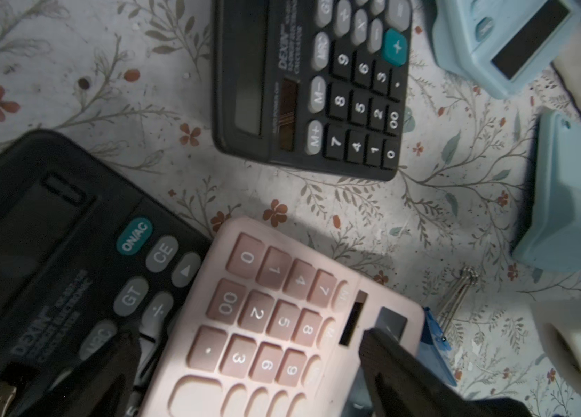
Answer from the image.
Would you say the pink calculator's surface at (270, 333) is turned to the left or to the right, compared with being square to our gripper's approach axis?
To the right.
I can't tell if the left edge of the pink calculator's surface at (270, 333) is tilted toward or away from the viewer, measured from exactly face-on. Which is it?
Toward the viewer.
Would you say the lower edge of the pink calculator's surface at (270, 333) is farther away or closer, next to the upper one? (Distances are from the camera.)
Farther away.
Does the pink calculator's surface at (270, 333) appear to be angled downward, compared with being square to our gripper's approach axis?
No.
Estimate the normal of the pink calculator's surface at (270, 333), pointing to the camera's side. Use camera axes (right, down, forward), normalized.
x=0.49, y=0.07, z=-0.87
